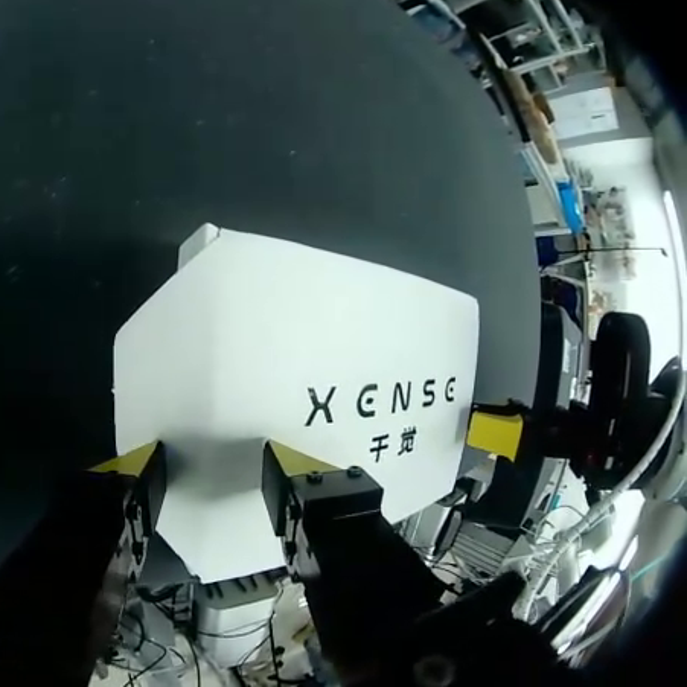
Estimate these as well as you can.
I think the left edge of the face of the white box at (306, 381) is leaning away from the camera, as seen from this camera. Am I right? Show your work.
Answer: Normal (right, down, forward): (0.66, 0.05, -0.75)
Result: nope
